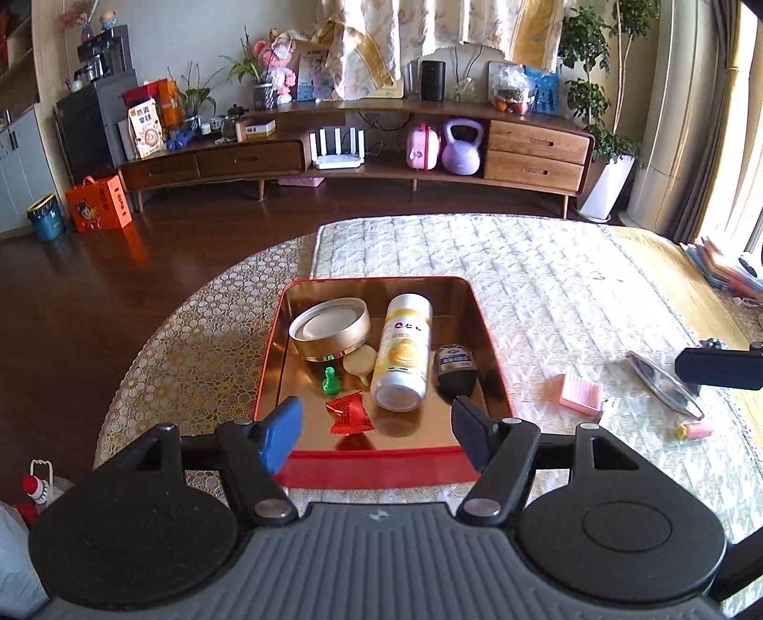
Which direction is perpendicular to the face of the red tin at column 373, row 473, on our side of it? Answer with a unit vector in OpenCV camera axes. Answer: x=0.03, y=0.65, z=-0.76
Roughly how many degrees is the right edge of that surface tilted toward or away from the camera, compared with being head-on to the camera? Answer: Away from the camera by 3°
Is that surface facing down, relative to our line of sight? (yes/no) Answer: Yes
